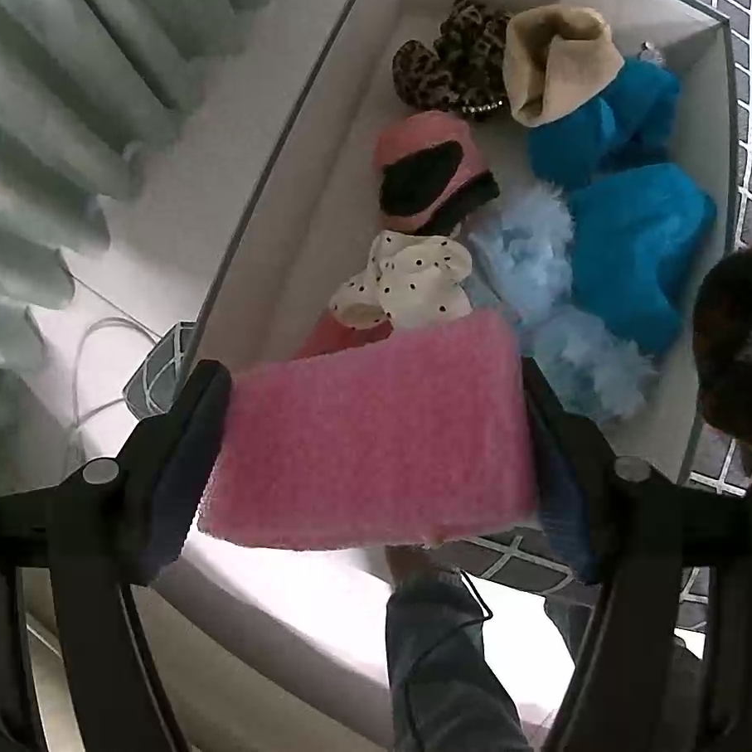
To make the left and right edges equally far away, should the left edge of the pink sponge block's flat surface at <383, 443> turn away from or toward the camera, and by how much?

turn it 21° toward the camera

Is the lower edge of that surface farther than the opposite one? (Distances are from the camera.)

no

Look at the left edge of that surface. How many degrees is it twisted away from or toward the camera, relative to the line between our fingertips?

23° away from the camera

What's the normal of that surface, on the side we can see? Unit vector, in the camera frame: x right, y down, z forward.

x=-0.36, y=-0.41, z=-0.84

